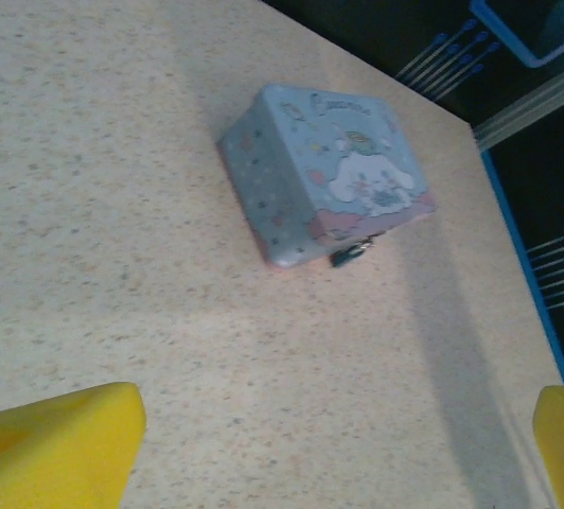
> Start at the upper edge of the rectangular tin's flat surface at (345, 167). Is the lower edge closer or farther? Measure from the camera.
Closer
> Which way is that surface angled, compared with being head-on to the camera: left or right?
Right
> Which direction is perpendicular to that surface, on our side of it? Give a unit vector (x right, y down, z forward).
[0.58, -0.36, -0.73]
